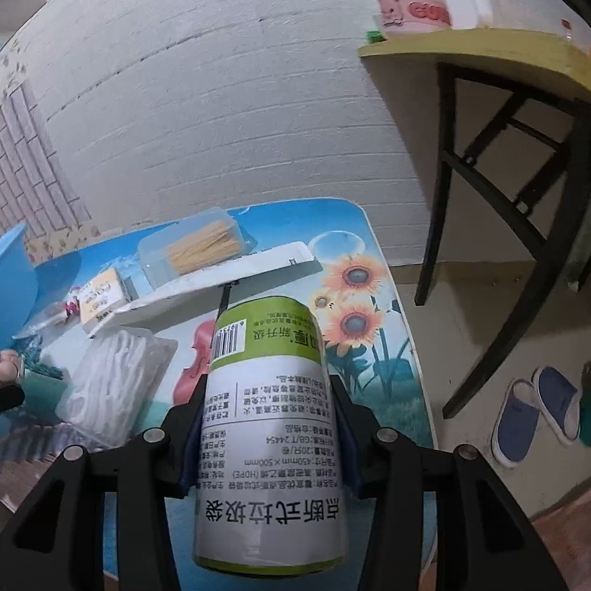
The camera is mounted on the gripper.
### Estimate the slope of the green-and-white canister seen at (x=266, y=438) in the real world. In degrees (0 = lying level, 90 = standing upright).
4 degrees

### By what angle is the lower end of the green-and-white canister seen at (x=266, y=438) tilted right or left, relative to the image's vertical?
3 degrees right

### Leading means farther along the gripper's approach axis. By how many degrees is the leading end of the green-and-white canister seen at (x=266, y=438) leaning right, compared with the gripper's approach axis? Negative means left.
-3

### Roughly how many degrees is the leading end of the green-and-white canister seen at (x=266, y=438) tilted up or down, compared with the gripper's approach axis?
35 degrees up

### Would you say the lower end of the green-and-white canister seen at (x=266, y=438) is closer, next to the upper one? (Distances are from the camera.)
yes

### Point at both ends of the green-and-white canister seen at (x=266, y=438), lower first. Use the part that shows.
(x=273, y=576) and (x=261, y=297)

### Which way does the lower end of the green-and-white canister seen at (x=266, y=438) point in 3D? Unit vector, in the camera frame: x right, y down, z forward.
x=0.11, y=0.74, z=-0.67

